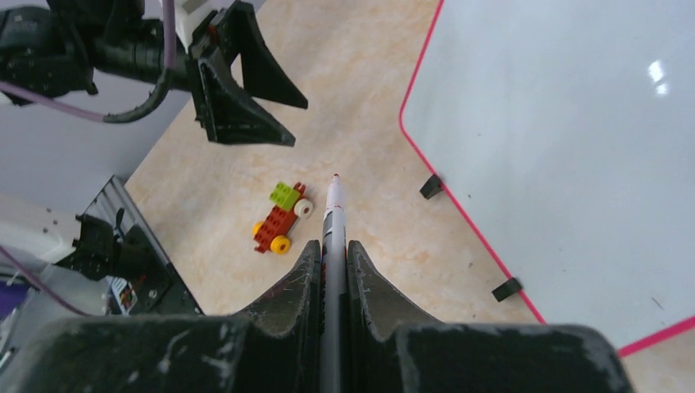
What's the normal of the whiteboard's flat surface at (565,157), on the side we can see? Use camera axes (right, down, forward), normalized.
x=-0.91, y=0.17, z=-0.38
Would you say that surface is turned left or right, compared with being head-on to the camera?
Left
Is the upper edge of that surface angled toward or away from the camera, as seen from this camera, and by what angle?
8 deg toward
